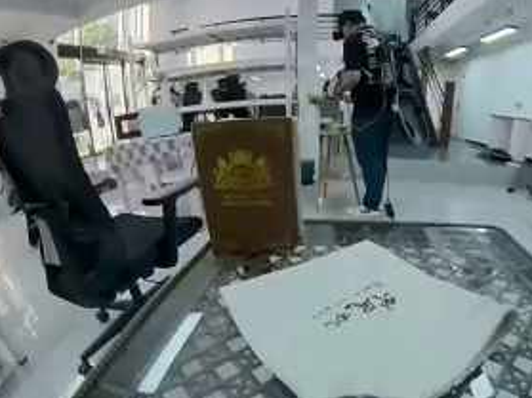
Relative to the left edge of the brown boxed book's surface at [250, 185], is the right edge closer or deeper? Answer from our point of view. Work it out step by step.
Normal (right, down, forward): x=-0.18, y=0.29, z=-0.94
Result: Closer

